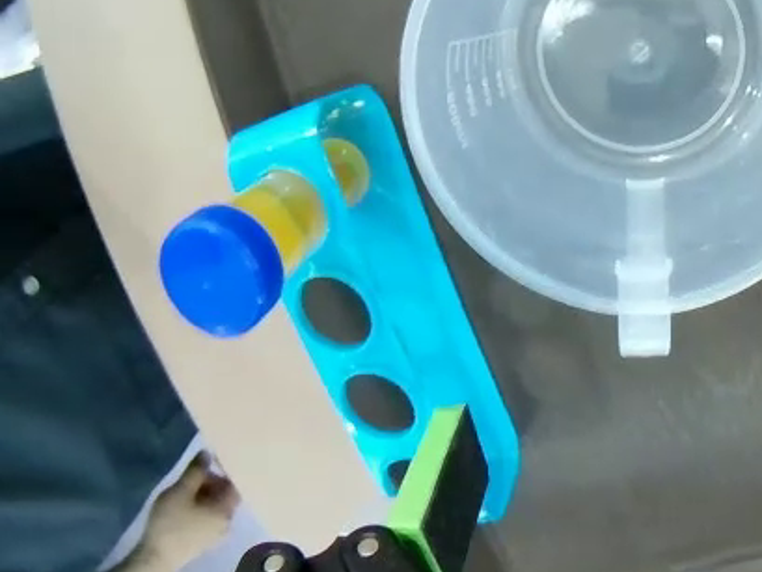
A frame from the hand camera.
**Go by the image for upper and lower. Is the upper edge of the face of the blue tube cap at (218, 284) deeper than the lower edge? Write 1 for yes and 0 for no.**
0

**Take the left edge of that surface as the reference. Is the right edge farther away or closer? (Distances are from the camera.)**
closer

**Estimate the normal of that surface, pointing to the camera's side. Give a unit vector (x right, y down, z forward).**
[-0.23, 0.40, -0.89]

